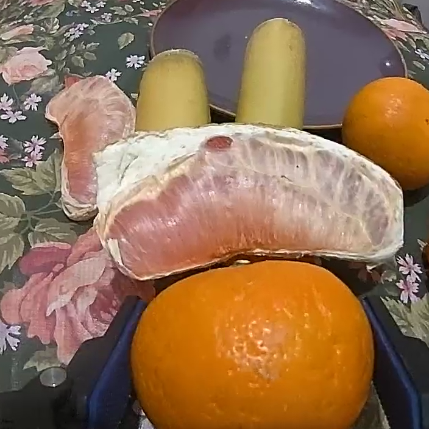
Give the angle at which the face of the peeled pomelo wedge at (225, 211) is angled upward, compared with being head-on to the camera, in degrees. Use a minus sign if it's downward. 14
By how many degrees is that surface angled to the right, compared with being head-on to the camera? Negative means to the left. 10
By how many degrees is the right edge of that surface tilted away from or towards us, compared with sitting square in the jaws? away from us by 13 deg
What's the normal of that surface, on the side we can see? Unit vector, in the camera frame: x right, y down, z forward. [0.13, -0.24, -0.96]
